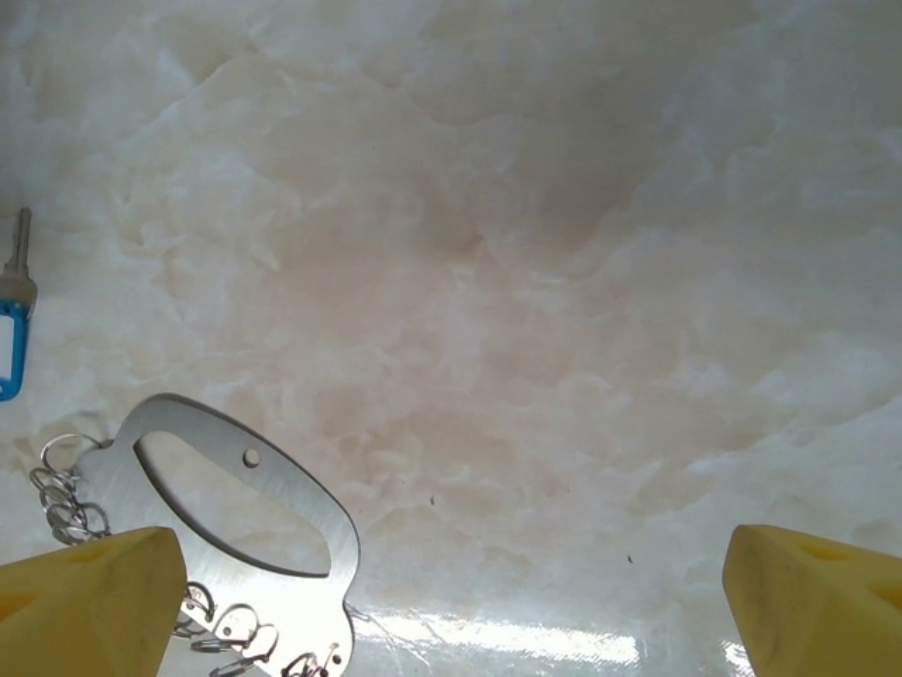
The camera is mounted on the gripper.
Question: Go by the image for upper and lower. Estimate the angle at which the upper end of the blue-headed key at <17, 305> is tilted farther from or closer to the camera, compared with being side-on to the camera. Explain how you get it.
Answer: Ends: upper <20, 208>; lower <14, 401>
Axis, lower to upper (right, down, forward): (-0.02, -1.00, 0.07)
Result: farther by 7 degrees

